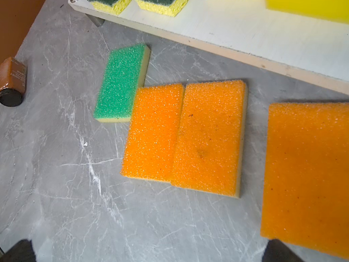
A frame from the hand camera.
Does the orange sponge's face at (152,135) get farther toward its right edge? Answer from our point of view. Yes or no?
No
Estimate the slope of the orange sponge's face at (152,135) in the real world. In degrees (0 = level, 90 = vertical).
1 deg
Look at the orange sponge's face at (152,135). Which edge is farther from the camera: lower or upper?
The upper edge
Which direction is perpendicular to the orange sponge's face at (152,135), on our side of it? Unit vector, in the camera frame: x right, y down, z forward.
(-0.40, -0.33, -0.86)
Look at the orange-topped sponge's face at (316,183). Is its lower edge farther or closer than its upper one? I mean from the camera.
Closer
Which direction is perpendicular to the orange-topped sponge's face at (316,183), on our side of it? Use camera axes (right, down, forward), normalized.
(-0.41, -0.33, -0.85)
